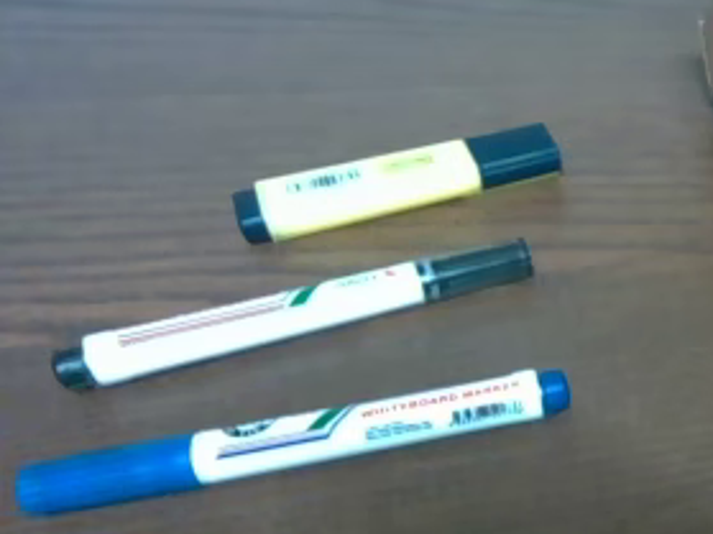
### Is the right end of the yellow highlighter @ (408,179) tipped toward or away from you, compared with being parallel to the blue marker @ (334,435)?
away from me

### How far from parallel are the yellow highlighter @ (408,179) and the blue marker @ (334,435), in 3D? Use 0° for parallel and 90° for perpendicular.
12°

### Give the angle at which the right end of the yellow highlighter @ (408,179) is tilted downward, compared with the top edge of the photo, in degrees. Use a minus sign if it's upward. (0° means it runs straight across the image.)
-13

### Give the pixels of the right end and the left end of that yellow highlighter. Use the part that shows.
(557,144) and (237,220)

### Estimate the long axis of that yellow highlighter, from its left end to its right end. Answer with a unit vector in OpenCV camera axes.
[0.95, -0.31, -0.01]

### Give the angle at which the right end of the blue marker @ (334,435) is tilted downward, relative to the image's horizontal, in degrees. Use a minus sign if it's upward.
-11

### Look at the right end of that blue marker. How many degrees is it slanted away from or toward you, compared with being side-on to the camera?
toward me by 12°

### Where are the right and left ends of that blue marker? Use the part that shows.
(569,390) and (17,496)

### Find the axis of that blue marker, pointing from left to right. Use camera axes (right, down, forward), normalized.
[0.97, -0.16, -0.15]

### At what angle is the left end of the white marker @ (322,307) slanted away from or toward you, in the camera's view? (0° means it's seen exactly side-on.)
away from me by 4°

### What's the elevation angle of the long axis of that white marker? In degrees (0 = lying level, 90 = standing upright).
1°

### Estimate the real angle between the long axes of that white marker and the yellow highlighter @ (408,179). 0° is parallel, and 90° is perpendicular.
3°

